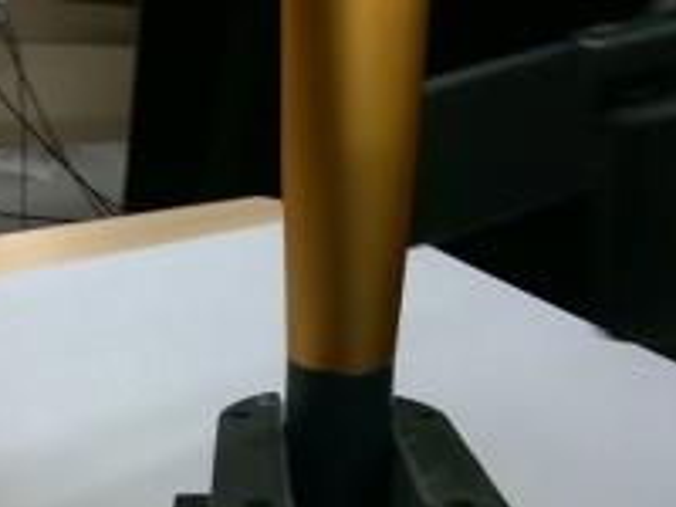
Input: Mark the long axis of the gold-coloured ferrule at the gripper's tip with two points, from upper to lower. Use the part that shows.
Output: (354, 1) and (339, 371)
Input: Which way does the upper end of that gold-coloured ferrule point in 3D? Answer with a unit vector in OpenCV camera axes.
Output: (0.03, -0.97, -0.24)
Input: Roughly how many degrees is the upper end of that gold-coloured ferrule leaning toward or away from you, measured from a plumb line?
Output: Away from me by 6°.
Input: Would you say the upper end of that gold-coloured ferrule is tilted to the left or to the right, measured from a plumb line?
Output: To the left.
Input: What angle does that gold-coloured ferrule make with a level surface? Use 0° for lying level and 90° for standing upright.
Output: 77°.
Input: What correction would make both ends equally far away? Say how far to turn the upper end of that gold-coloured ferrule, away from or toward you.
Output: Turn it away from me by 10°.
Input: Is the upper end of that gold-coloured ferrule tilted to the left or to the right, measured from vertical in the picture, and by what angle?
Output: To the right by 2°.
